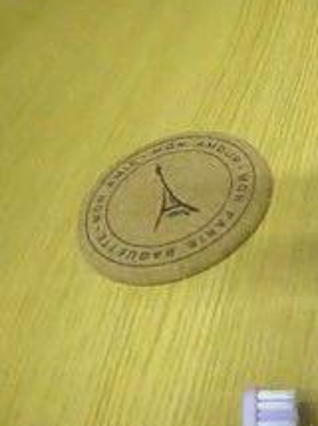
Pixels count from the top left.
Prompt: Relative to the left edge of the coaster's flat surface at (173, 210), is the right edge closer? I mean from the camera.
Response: yes

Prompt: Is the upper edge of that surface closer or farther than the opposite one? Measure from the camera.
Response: farther

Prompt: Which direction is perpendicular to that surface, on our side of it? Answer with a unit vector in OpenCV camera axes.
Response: [-0.38, -0.60, -0.70]

